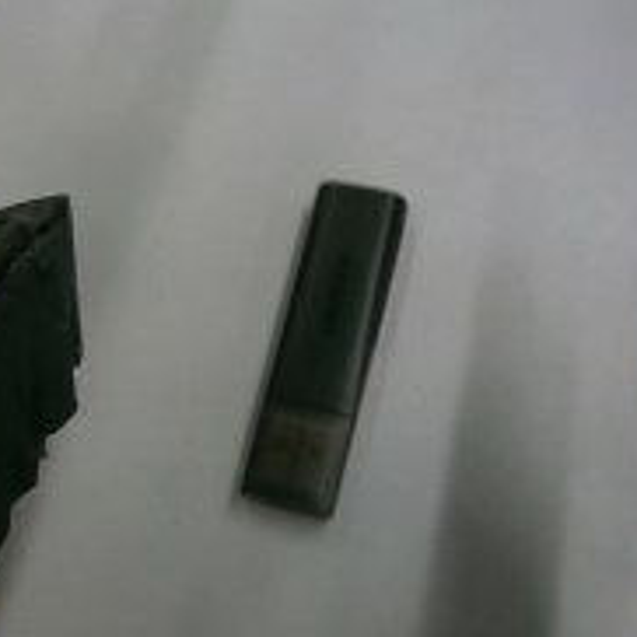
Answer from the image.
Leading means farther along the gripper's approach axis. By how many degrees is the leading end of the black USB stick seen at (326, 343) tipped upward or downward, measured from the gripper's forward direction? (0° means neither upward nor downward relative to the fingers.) 45 degrees upward
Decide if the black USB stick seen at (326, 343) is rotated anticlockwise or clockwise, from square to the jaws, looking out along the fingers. clockwise
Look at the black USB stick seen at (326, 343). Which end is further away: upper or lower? the upper end
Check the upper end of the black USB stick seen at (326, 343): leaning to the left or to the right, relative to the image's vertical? to the right
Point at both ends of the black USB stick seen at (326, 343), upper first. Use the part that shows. (365, 186) and (285, 509)
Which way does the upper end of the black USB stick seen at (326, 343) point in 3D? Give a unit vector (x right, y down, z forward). (0.24, -0.91, 0.33)
